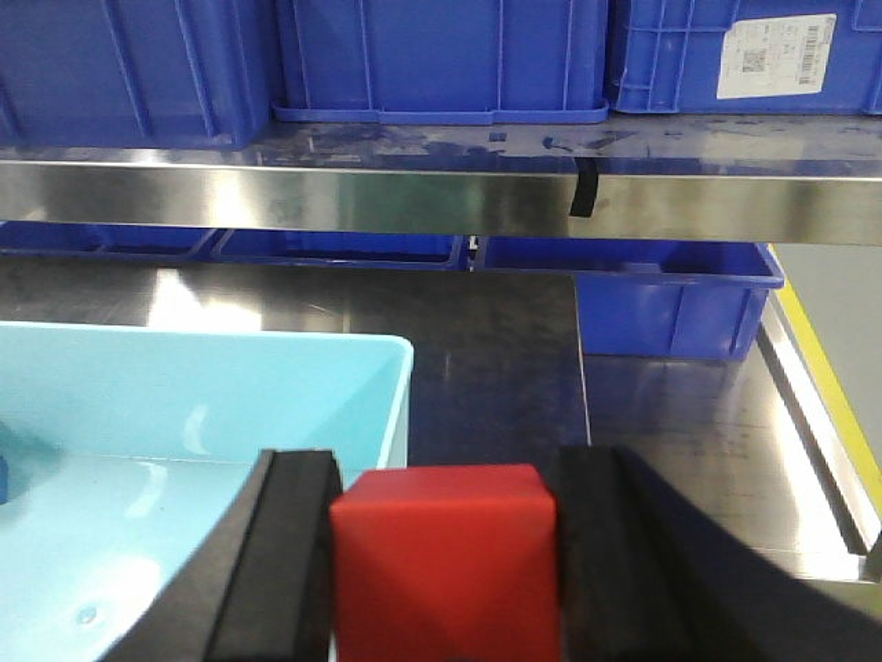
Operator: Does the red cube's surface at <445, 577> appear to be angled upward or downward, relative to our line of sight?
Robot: Down.
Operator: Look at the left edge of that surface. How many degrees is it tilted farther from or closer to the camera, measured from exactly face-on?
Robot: 2° closer.
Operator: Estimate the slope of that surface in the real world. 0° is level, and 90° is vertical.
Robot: 64°.
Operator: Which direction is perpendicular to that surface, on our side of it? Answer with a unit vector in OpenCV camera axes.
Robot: [0.03, 0.17, -0.98]
